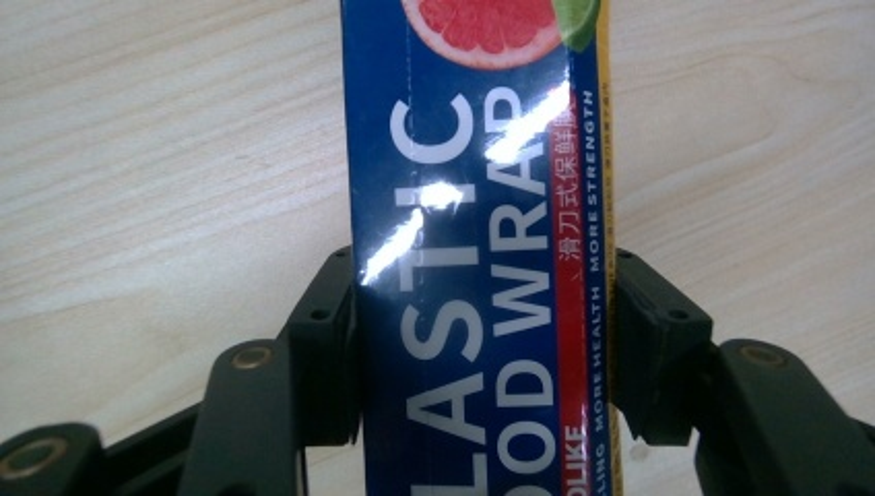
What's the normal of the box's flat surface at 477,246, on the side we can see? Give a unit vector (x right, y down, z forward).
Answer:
x=-0.03, y=-0.01, z=-1.00
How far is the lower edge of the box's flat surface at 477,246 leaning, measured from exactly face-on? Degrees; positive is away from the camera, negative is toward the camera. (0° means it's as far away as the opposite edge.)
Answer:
-1
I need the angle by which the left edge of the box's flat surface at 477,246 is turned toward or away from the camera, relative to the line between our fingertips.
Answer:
away by 2°
